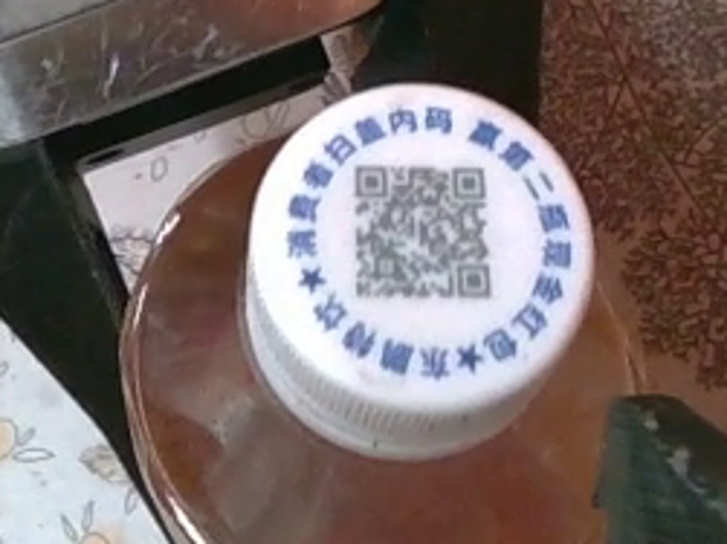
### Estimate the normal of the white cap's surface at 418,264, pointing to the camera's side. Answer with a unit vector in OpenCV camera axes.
x=0.08, y=-0.23, z=-0.97

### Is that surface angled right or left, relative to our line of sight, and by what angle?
right by 7 degrees

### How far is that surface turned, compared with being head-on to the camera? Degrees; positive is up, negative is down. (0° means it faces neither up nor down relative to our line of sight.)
14

